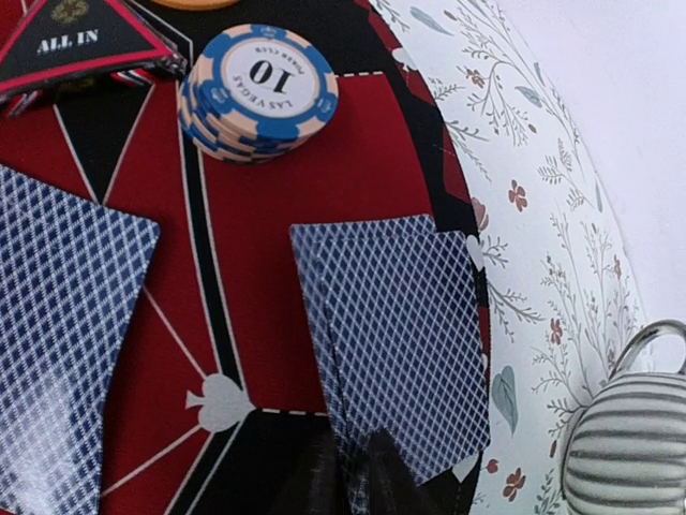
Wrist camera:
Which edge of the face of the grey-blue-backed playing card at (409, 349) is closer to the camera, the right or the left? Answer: left
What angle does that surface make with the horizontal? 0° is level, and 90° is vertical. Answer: 1°
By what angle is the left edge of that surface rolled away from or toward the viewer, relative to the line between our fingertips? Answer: 31° toward
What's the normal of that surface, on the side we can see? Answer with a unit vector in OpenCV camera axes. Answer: [0.50, -0.20, -0.85]
